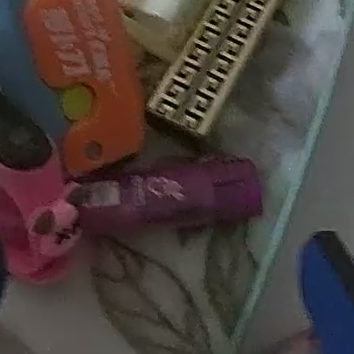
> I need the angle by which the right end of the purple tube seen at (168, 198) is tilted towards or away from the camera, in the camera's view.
towards the camera by 1 degree
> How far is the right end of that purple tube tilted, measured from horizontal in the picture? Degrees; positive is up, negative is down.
8
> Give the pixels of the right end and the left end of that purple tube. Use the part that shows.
(260, 184) and (76, 209)
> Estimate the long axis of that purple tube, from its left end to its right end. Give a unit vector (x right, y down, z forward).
[0.99, -0.14, 0.01]
